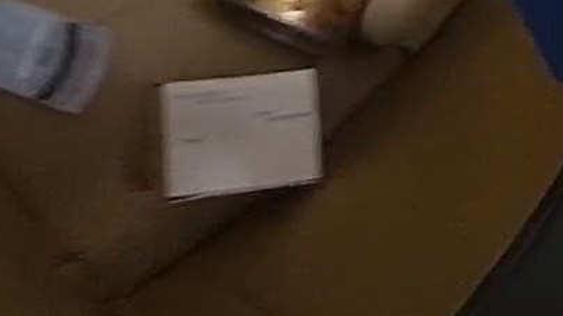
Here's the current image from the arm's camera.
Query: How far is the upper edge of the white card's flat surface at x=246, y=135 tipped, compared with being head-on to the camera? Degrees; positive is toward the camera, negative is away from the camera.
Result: 2
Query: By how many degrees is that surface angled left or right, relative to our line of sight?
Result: 12° right
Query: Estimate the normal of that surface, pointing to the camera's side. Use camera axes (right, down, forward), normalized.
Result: (0.25, 0.07, -0.97)
